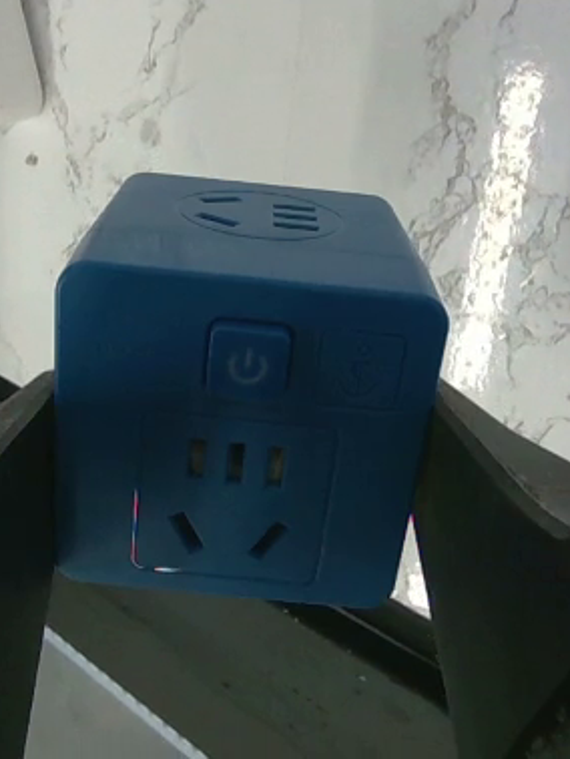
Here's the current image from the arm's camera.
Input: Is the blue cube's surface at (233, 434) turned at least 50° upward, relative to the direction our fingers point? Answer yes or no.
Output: No.
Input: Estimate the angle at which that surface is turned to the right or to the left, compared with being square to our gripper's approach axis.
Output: Left by 1°.
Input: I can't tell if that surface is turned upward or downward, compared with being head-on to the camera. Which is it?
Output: Down.
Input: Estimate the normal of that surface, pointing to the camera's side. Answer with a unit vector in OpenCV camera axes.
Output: [0.04, 0.43, -0.90]
